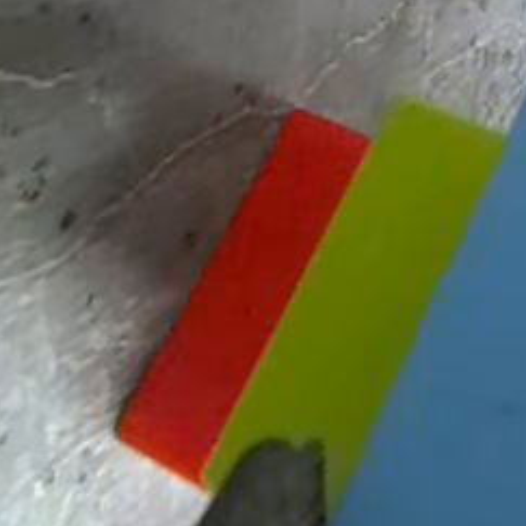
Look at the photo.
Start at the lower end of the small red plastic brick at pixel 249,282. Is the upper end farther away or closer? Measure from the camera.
Farther away
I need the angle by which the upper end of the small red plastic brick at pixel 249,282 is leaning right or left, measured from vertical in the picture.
Right by 27 degrees
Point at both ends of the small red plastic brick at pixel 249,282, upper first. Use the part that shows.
333,117 and 157,462
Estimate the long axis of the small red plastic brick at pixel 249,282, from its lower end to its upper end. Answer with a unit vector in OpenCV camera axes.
x=0.47, y=-0.87, z=0.16
